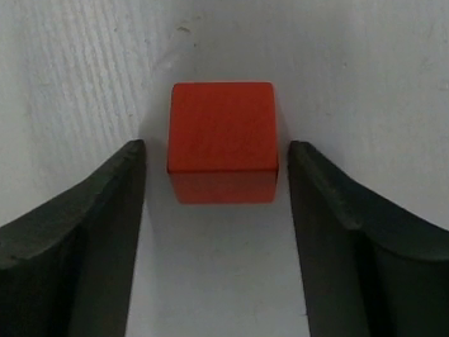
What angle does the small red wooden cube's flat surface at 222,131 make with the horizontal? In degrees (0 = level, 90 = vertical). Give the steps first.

Normal (right, down, forward): x=-0.06, y=-0.28, z=-0.96
Up: x=-0.05, y=0.38, z=-0.92
Result: 39 degrees

